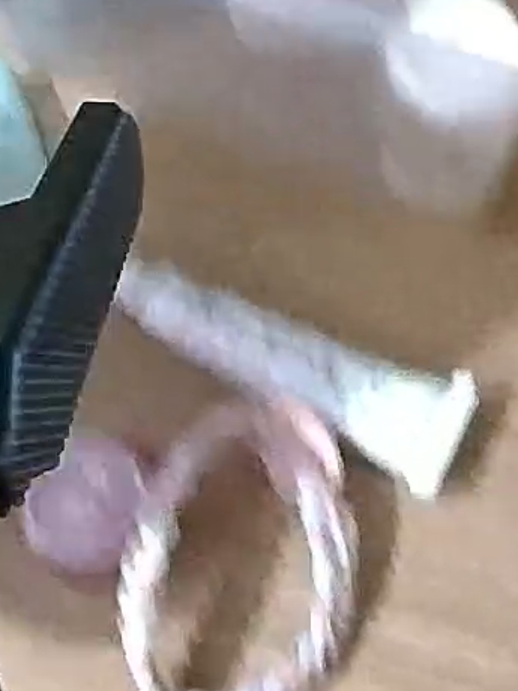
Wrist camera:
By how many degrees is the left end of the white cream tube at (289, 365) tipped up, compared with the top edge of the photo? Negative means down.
25
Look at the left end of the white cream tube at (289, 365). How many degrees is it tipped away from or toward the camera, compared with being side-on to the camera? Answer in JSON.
{"direction": "away", "degrees": 7}
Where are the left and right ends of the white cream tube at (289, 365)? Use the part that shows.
(118, 278) and (465, 441)
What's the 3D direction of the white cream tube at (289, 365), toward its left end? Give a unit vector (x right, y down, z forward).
[-0.88, -0.44, 0.15]
